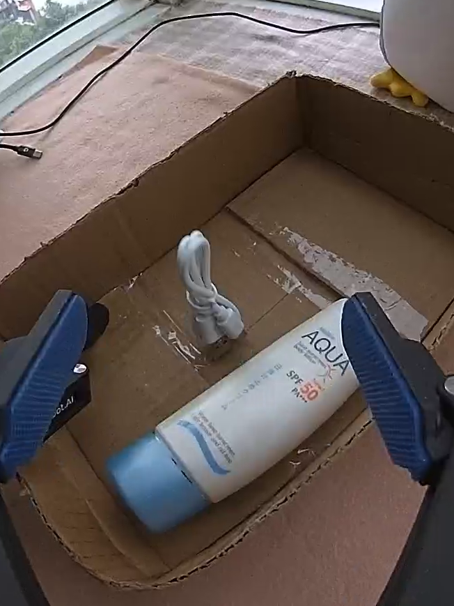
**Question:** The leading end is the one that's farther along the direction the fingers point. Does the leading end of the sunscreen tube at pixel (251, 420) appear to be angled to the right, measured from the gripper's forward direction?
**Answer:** yes

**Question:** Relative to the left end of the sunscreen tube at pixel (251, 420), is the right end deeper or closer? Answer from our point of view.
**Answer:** deeper

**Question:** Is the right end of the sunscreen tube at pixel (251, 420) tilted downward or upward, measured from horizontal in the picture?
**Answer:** upward

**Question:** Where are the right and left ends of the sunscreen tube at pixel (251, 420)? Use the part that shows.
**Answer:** (362, 317) and (129, 509)

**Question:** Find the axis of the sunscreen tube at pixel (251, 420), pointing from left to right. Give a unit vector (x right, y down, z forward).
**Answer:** x=0.75, y=-0.58, z=0.32

